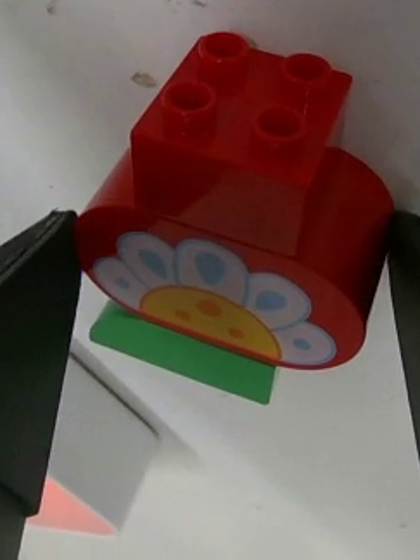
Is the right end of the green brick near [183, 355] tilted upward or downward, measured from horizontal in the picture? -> Down.
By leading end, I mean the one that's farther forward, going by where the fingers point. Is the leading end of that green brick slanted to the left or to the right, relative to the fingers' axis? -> Left.
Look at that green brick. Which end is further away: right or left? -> Left.
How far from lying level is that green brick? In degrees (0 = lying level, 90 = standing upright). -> 0 deg.
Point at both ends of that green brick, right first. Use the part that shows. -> [273, 387] and [94, 322]
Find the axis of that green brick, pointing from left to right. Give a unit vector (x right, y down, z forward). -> (0.92, 0.31, -0.22)
